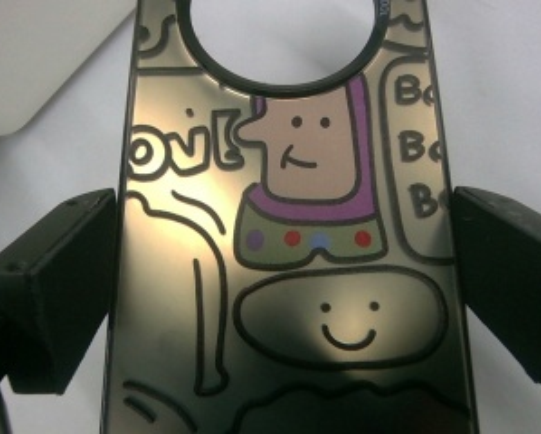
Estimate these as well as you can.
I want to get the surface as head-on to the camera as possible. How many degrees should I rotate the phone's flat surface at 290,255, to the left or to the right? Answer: turn it left by 4 degrees
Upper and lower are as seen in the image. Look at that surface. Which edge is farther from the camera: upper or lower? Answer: upper
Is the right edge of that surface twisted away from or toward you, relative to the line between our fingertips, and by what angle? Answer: toward by 2 degrees
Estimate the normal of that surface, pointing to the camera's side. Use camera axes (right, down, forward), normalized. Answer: [0.02, -0.24, -0.97]
